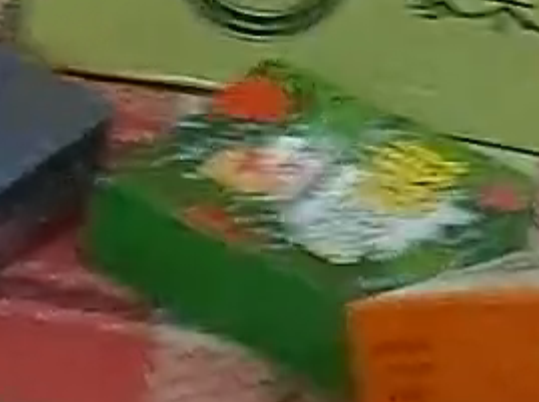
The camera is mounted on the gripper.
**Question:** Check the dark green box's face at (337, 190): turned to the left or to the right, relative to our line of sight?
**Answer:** right

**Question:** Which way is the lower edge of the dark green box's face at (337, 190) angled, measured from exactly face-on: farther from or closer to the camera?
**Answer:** closer

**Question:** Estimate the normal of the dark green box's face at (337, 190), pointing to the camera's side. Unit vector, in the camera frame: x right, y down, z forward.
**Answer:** [0.19, -0.81, -0.56]

